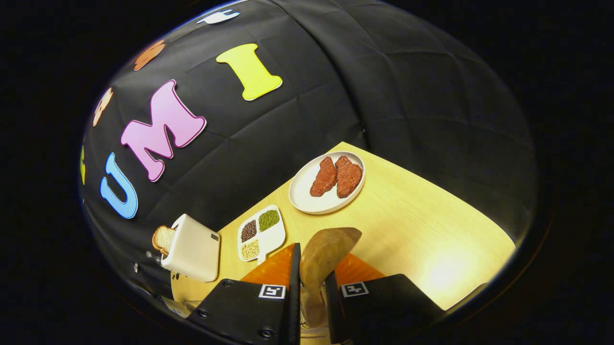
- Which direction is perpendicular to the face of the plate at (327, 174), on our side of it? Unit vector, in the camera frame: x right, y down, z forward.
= x=-0.61, y=-0.61, z=-0.50
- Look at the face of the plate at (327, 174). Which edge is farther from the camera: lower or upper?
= Upper.
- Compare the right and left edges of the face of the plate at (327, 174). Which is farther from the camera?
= Left.
